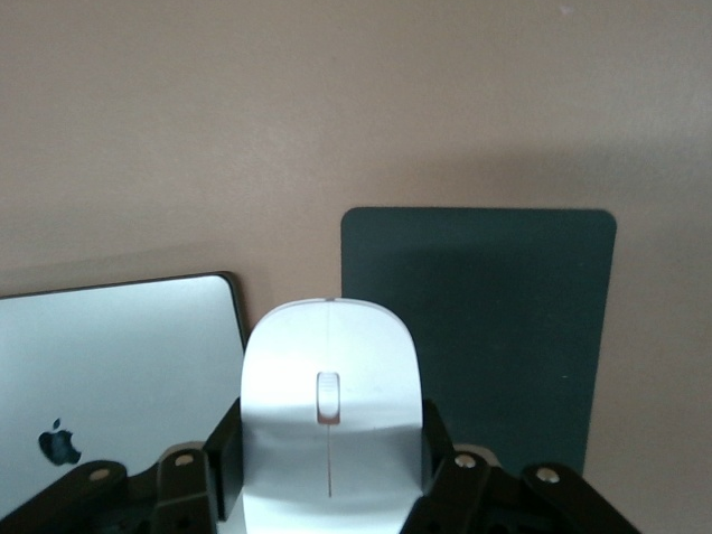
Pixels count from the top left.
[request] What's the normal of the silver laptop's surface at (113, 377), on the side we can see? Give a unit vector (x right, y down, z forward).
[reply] (-0.10, 0.21, -0.97)
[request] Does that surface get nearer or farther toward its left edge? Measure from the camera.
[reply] farther
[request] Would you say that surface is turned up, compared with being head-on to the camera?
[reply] no
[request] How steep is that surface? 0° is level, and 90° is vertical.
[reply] 1°
